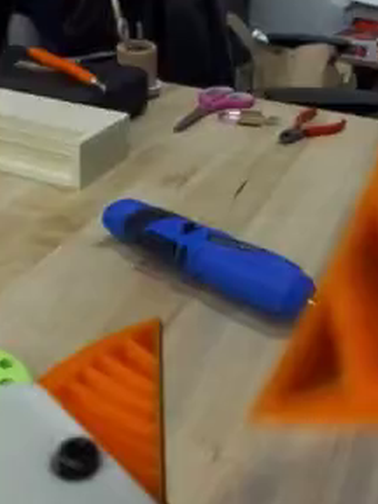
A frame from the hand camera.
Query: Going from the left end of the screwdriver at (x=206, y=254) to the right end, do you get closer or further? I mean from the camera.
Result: Closer
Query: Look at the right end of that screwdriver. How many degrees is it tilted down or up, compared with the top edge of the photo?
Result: 26° down
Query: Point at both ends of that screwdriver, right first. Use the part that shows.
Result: (x=306, y=304) and (x=106, y=206)
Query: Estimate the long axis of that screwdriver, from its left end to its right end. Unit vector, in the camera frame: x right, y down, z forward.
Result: [0.73, 0.36, -0.58]
